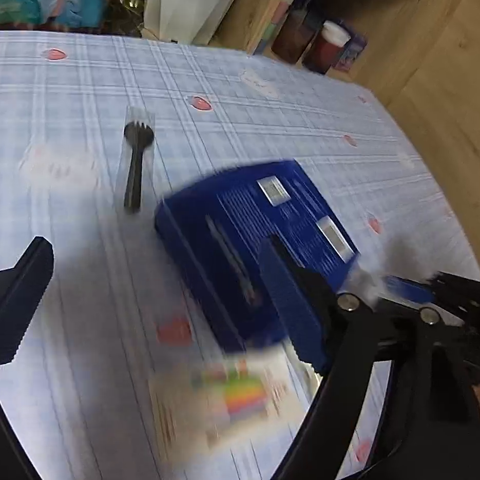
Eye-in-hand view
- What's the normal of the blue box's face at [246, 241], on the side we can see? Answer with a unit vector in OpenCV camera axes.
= (0.50, -0.46, -0.73)
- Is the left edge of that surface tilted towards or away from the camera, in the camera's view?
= towards the camera
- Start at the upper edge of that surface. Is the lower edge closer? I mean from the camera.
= yes
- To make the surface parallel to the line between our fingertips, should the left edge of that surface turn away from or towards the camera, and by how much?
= turn it 17° away from the camera
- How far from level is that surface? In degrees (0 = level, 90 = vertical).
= 3°
